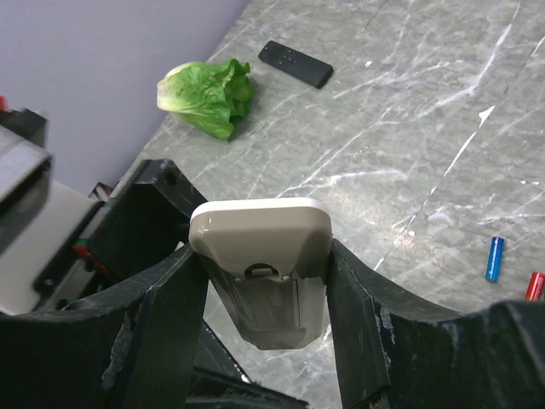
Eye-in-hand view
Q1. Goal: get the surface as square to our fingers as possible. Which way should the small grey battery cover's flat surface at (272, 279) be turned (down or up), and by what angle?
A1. Turn it 5° down

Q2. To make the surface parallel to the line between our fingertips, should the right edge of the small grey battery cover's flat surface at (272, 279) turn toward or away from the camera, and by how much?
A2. Turn it 1° toward the camera

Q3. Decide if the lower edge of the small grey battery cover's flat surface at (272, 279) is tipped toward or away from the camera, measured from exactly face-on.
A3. Away

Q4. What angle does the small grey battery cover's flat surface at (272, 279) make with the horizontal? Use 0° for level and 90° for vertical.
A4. 70°

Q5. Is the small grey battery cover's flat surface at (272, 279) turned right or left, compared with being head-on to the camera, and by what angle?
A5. 0°

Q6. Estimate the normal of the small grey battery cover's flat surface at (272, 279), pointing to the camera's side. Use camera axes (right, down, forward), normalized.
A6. x=-0.01, y=0.71, z=-0.70

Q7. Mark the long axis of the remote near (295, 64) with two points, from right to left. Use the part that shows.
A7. (329, 80) and (261, 47)

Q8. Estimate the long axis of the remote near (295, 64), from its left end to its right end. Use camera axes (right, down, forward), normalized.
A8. x=0.62, y=0.55, z=-0.56

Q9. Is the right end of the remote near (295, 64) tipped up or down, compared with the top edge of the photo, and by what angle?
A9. 25° down

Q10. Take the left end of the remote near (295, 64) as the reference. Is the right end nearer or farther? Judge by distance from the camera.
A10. Nearer

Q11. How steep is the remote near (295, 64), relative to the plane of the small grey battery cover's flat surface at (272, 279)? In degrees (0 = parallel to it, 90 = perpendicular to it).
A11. 51°

